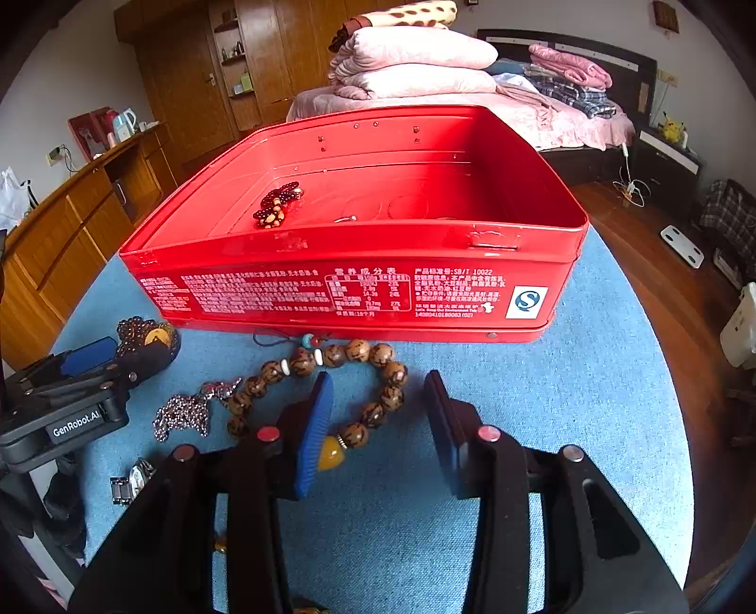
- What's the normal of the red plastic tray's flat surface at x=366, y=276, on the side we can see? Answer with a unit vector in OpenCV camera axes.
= (-0.12, 0.75, -0.65)
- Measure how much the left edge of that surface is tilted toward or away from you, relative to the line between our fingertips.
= 7° away from me
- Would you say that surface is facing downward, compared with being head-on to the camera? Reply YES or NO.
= YES
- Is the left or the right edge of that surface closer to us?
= The right edge
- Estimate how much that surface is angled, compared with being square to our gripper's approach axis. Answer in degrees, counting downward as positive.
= 35
